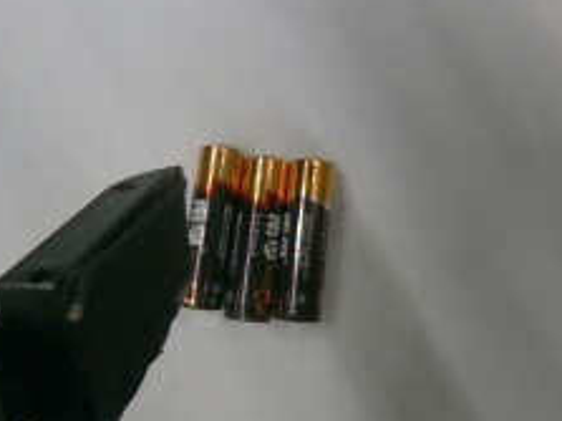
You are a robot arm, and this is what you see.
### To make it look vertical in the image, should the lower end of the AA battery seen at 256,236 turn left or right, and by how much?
Turn it 5 degrees right

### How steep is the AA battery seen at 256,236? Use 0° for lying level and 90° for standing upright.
0 degrees

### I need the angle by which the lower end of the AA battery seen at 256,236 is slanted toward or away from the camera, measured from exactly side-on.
4 degrees toward

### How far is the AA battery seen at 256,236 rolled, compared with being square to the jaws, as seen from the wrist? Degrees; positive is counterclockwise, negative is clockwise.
-3

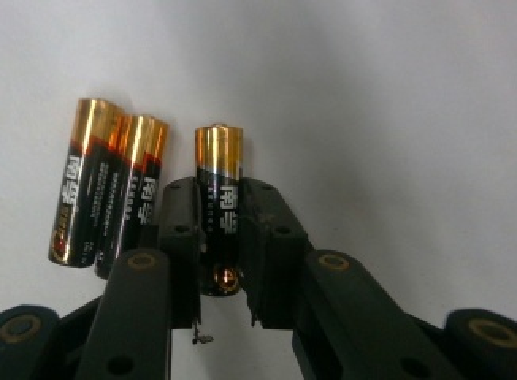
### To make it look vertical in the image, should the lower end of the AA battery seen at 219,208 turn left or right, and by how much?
Turn it 1 degree left

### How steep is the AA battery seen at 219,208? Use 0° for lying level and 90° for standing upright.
5 degrees

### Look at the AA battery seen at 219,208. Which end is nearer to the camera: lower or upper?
Upper

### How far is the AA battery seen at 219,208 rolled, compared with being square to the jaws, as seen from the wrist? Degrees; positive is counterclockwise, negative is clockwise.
2

